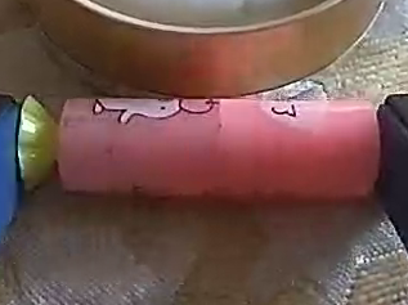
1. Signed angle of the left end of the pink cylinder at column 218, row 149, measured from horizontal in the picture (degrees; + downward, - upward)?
0
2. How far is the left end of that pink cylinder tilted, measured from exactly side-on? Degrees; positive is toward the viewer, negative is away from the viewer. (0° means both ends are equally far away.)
-6
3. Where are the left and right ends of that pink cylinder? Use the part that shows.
column 58, row 148 and column 379, row 145
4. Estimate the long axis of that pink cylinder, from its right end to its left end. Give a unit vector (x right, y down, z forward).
x=-0.99, y=0.00, z=0.11
